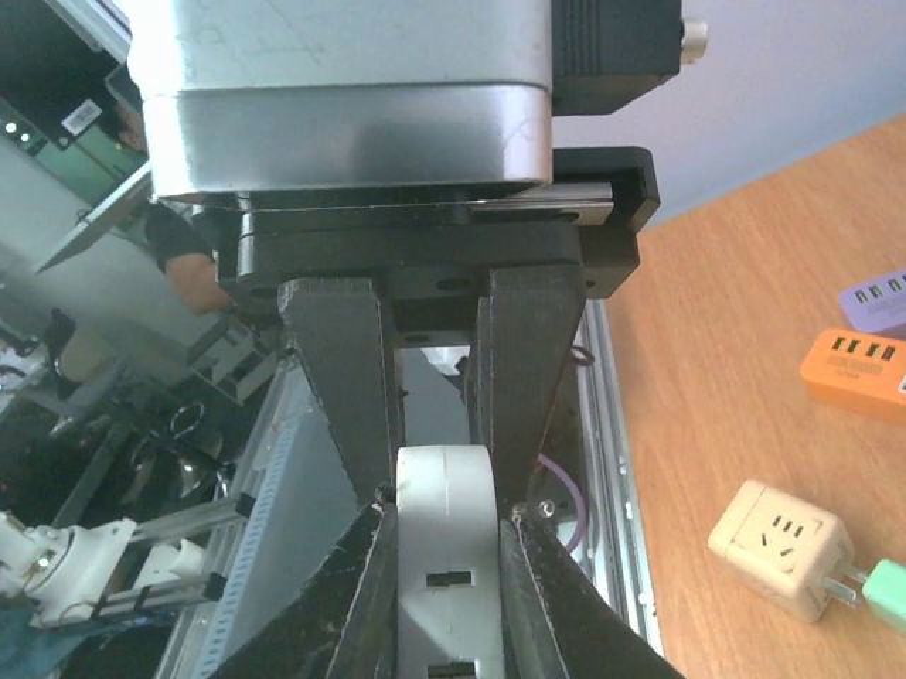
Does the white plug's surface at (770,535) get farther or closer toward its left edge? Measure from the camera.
Farther
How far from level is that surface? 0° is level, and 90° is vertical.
1 degree
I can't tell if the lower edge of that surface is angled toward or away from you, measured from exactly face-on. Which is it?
Toward me
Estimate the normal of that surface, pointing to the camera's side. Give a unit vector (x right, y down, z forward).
(-0.58, -0.60, -0.56)
